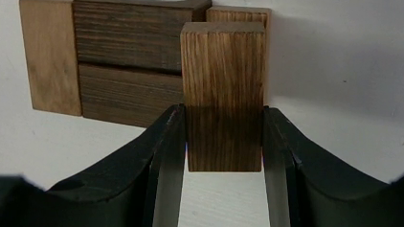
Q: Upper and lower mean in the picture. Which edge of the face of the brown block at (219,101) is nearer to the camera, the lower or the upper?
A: upper
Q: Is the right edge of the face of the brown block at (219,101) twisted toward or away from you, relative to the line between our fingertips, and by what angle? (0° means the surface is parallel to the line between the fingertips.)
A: toward by 3 degrees
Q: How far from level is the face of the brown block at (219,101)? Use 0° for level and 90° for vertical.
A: 10 degrees
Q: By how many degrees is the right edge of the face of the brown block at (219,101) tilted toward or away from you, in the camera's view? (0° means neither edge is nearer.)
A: toward by 5 degrees
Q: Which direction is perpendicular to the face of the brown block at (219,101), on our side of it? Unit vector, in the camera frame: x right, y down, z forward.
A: x=-0.12, y=0.44, z=-0.89
